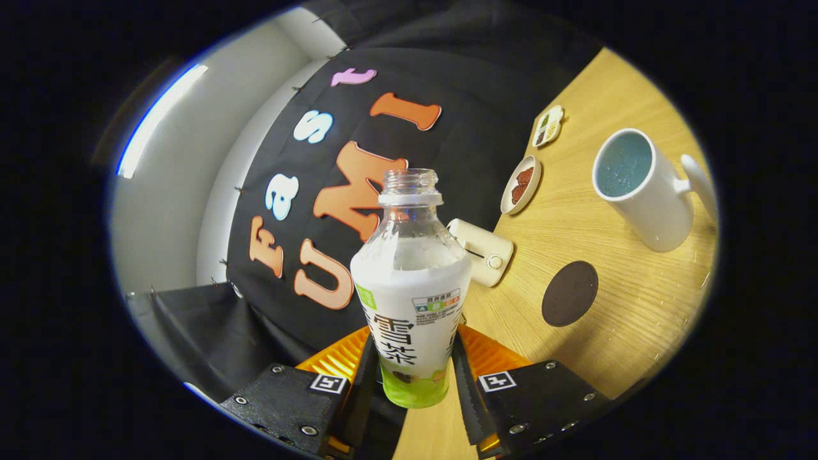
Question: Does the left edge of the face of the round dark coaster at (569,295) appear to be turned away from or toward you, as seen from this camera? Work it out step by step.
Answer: Normal (right, down, forward): (-0.88, -0.47, 0.05)
Result: Away

